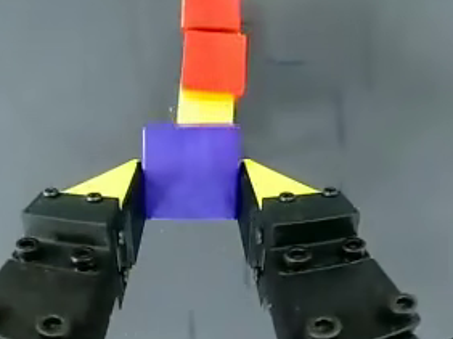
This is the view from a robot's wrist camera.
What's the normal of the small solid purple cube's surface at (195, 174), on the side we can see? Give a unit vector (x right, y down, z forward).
[0.09, 0.18, -0.98]
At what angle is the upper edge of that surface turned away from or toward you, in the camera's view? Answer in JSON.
{"direction": "toward", "degrees": 11}
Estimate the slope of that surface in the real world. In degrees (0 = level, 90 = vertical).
7°
